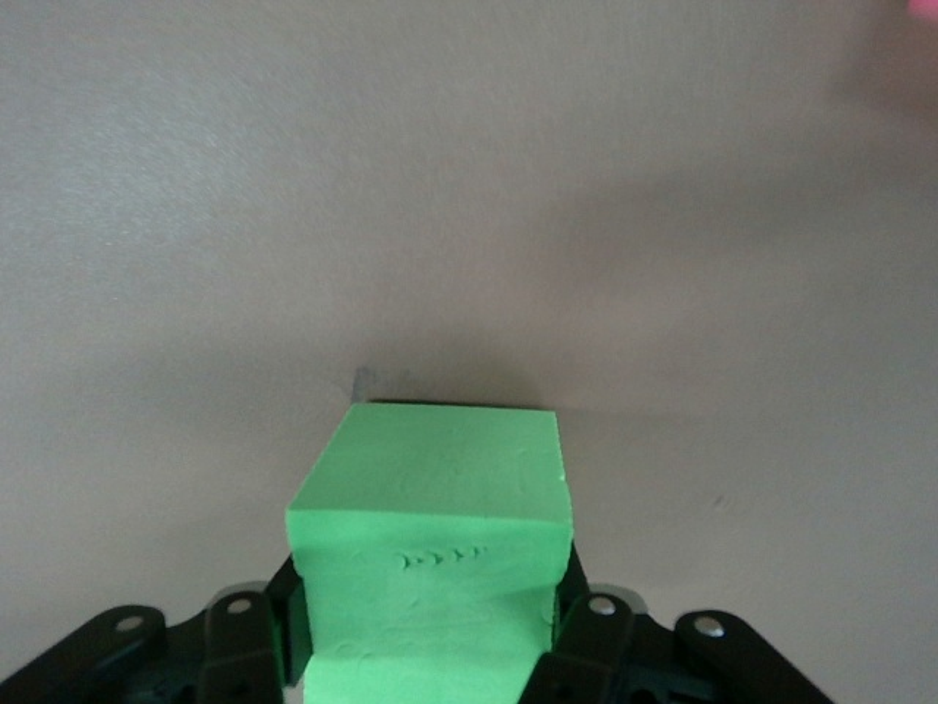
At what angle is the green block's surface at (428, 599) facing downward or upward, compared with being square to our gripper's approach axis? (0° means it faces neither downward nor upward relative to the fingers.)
Downward by 11°

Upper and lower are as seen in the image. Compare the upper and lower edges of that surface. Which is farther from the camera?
The lower edge

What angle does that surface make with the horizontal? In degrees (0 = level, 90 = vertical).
2°

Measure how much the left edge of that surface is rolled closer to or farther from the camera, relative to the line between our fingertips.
Farther from the camera by 2°

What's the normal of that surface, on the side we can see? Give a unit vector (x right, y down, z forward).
x=-0.04, y=0.26, z=-0.96

